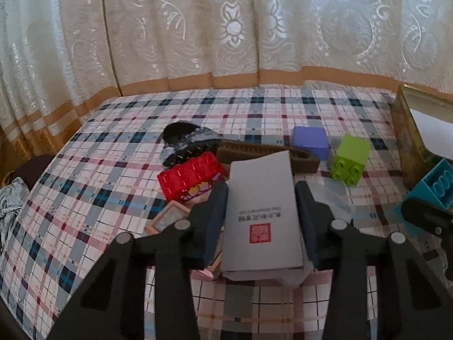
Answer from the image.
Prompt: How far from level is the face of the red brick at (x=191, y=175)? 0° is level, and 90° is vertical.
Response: 13 degrees.

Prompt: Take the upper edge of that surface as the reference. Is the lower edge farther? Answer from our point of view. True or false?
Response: False.

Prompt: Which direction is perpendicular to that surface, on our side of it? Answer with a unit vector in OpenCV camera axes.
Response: [-0.03, -0.53, -0.85]

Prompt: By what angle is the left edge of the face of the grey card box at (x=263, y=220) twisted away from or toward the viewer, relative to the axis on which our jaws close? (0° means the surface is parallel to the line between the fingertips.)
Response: 13 degrees away.

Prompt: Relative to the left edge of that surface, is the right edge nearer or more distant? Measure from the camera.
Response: Nearer.

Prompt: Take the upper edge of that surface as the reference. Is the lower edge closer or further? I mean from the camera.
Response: Closer.

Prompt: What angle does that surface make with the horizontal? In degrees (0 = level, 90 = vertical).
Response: 12 degrees.

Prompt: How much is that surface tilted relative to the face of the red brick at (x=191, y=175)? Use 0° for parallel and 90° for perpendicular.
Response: 21 degrees.

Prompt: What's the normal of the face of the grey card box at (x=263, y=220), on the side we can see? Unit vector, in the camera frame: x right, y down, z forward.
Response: [-0.32, -0.65, -0.69]

